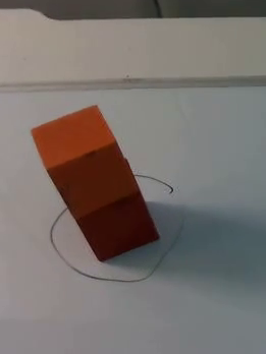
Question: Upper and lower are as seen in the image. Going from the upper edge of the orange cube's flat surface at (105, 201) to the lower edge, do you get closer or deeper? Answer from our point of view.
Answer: deeper

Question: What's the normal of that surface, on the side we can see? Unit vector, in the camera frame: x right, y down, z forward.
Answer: (0.26, 0.57, -0.78)

